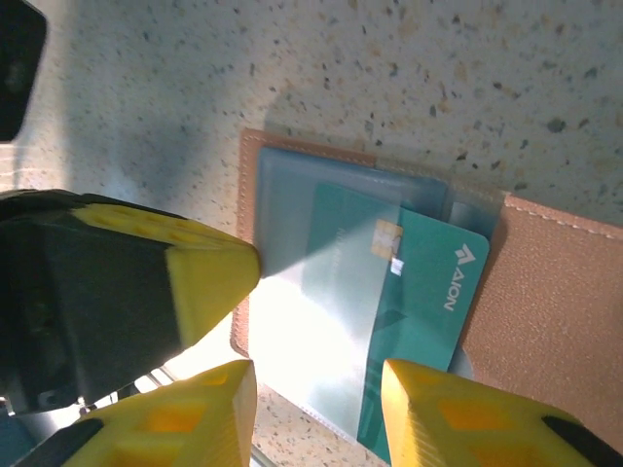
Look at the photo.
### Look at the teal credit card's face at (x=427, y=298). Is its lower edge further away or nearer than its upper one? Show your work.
Normal (right, down, forward): (-0.64, 0.19, -0.75)
Result: further away

